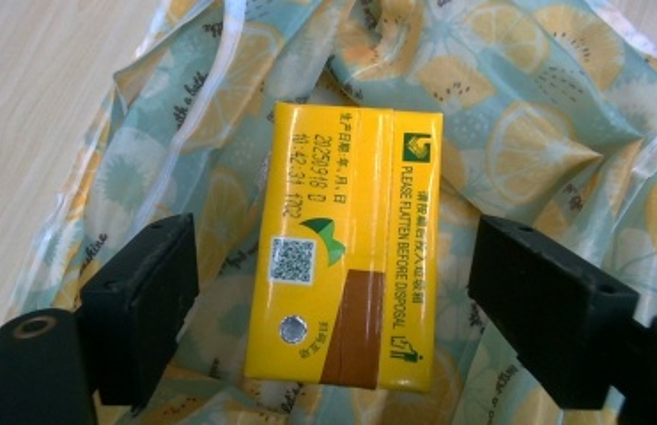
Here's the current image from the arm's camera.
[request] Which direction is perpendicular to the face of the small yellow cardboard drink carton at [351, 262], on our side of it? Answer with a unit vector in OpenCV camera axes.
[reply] [0.05, -0.17, -0.98]
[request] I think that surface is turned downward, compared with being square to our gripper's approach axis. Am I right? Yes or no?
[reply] No
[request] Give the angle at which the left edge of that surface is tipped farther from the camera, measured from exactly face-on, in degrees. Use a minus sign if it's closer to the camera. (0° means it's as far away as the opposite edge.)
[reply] -6
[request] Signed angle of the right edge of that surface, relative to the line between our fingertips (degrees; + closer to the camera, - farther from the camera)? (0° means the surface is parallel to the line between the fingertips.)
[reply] 1
